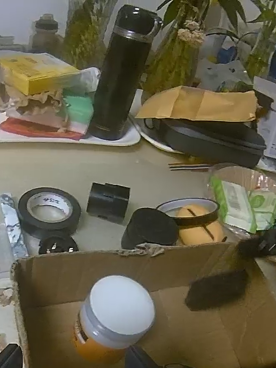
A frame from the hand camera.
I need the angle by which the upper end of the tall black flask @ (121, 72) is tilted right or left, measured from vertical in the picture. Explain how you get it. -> Ends: upper (140, 7); lower (102, 138)
Result: 16° right
